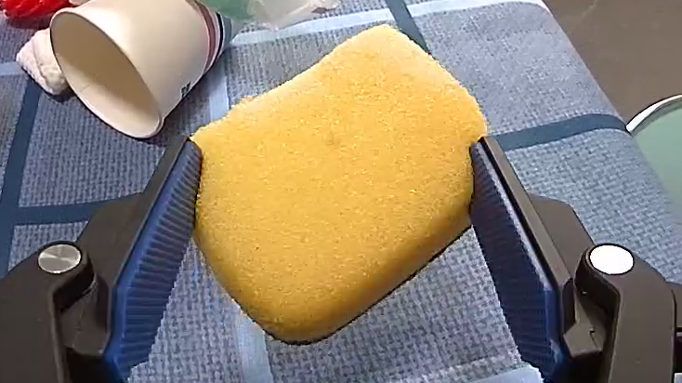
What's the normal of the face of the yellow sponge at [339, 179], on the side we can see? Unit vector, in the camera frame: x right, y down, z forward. (-0.02, -0.40, -0.92)
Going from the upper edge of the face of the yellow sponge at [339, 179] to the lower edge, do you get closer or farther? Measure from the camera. closer
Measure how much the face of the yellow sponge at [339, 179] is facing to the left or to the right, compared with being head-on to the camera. 1 degree left
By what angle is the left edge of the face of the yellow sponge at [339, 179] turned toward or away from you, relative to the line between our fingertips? 2 degrees away
